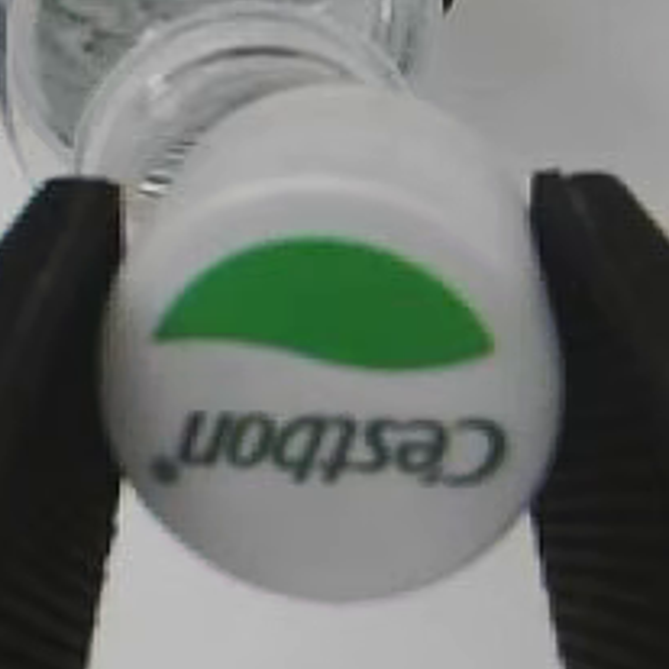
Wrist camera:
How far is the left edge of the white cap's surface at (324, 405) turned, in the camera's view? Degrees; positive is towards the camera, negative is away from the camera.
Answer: -5
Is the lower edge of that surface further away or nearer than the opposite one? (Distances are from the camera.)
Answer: Further away.
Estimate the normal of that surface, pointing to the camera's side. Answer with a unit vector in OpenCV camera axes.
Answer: [-0.06, 0.47, -0.88]
